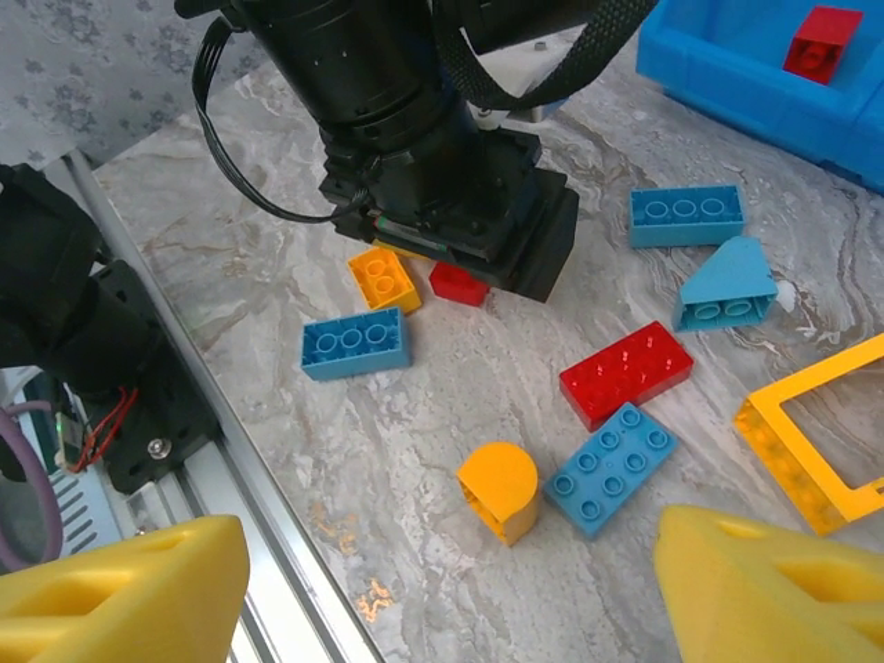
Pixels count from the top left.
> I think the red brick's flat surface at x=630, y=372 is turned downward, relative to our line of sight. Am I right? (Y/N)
N
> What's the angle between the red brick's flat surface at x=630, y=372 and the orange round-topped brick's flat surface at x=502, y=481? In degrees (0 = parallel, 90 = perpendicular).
3 degrees
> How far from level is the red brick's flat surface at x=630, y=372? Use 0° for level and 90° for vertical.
2 degrees
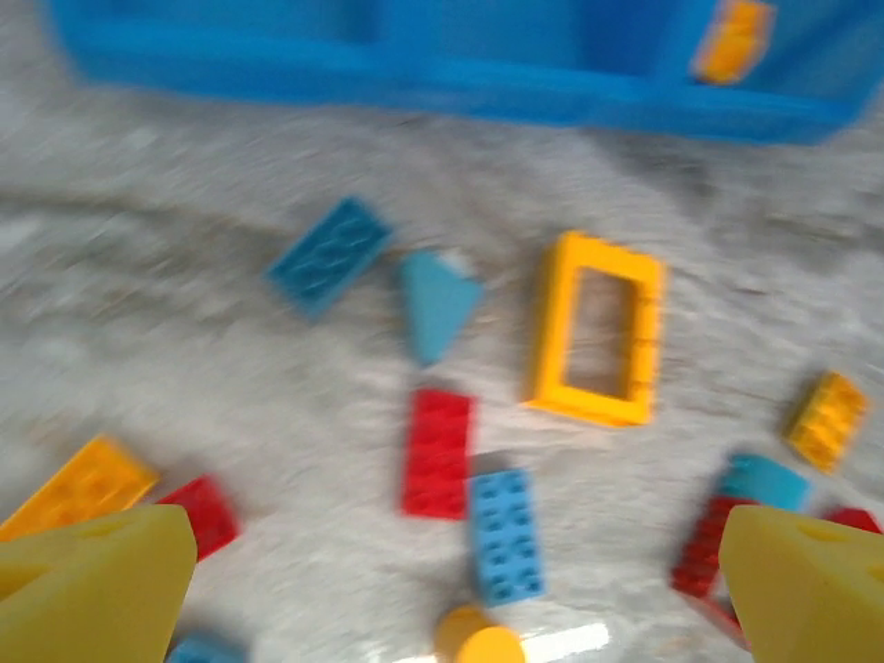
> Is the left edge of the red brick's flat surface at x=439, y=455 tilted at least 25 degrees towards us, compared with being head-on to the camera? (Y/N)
N
